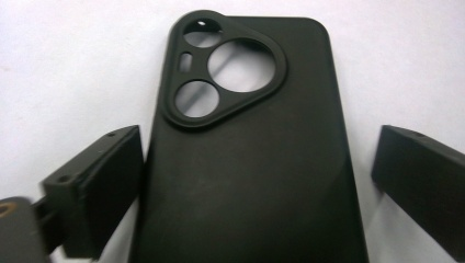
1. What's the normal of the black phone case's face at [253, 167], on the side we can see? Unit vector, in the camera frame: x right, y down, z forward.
[0.01, -0.39, -0.92]
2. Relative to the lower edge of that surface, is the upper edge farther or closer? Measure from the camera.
Farther.
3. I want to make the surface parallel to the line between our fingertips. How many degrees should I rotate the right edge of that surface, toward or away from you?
0 degrees.
